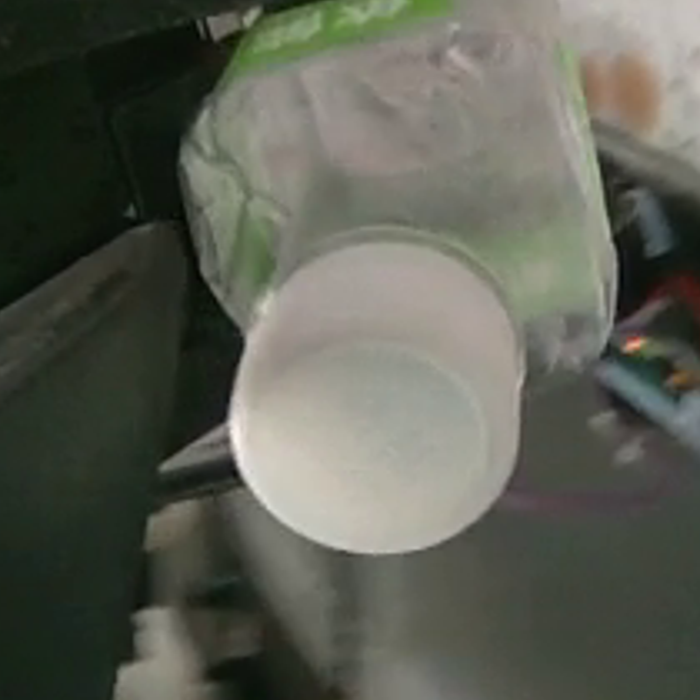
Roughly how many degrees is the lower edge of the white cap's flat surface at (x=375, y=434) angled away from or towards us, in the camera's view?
31° away from us
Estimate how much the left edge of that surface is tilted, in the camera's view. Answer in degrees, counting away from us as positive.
5
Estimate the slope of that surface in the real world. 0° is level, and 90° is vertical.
59°
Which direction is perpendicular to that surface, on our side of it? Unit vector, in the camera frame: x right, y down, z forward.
(-0.09, 0.46, -0.88)
